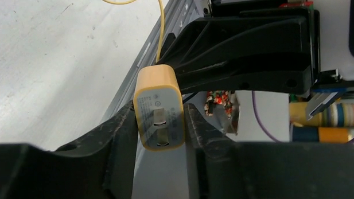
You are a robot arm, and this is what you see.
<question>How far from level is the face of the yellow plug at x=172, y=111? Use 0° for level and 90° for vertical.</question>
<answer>62°.</answer>
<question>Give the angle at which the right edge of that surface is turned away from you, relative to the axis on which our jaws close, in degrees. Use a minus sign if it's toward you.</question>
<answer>2</answer>
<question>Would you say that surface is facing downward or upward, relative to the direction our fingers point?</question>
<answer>Upward.</answer>
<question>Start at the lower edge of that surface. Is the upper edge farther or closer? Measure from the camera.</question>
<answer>Closer.</answer>
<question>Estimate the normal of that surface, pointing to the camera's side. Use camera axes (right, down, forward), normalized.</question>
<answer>[0.05, 0.35, -0.94]</answer>
